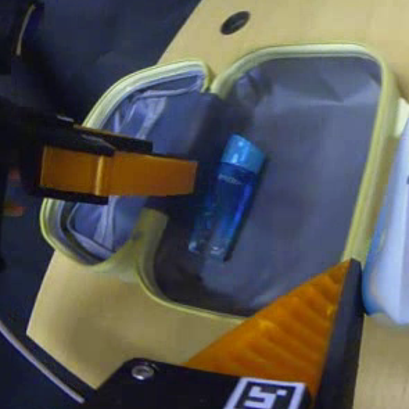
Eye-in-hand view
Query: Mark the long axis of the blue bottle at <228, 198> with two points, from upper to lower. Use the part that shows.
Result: <252, 140> and <206, 257>
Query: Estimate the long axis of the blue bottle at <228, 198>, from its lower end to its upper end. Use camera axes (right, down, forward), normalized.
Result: x=0.35, y=-0.93, z=0.09
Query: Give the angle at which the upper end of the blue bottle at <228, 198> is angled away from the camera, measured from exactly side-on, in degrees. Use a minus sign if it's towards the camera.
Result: 7
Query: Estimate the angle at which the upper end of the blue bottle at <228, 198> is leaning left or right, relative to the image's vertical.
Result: 21° right
